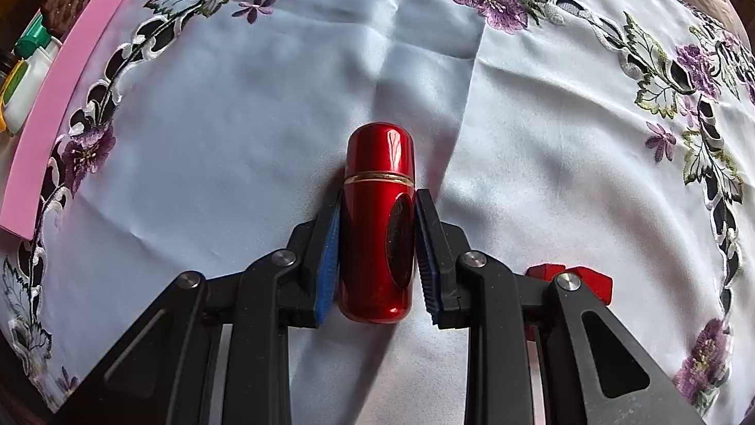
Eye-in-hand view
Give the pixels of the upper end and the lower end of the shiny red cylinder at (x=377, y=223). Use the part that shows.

(x=381, y=122) and (x=373, y=322)

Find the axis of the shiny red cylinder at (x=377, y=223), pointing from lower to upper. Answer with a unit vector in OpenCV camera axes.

x=0.04, y=-0.99, z=0.12

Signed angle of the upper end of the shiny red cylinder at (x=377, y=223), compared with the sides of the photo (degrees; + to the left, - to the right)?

-2

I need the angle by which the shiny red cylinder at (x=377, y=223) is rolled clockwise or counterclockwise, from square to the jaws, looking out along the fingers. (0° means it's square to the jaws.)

CW by 3 degrees

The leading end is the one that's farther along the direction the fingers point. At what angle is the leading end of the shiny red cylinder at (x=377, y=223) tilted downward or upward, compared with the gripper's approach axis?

Up by 51 degrees

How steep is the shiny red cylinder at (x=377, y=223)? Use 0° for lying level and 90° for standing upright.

6 degrees

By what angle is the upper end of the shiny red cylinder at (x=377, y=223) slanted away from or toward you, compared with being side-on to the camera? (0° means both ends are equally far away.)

Away by 5 degrees

